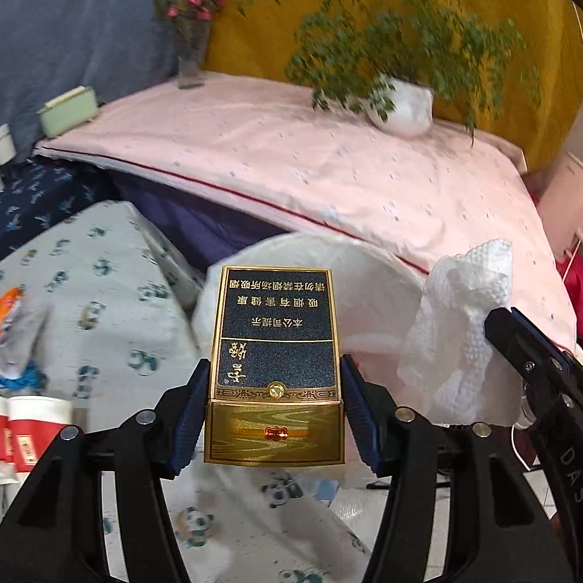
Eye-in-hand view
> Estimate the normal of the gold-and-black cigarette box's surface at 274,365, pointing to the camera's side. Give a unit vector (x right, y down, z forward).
[0.07, -0.50, -0.86]
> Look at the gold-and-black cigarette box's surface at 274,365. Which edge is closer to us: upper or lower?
the lower edge
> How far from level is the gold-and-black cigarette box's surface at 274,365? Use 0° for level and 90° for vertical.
5 degrees
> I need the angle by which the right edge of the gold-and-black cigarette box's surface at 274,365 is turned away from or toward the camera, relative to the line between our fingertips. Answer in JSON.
{"direction": "none", "degrees": 0}
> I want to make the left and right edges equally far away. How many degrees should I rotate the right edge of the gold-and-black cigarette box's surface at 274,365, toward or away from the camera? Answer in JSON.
{"turn": "toward", "degrees": 1}
